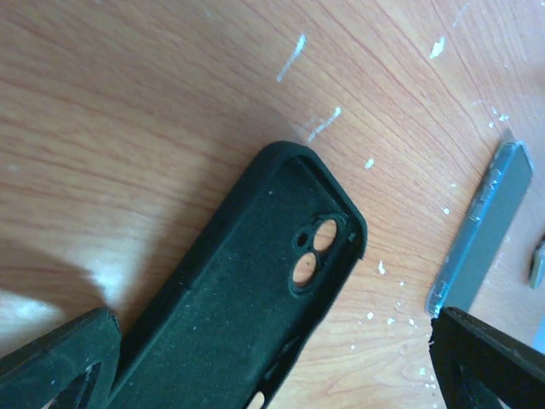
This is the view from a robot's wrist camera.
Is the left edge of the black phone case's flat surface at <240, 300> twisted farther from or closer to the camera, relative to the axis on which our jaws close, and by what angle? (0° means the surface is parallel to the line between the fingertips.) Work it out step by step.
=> Normal (right, down, forward): x=0.64, y=0.28, z=-0.71
Line between the fingertips: x=1.00, y=-0.01, z=-0.01
Result: closer by 40 degrees
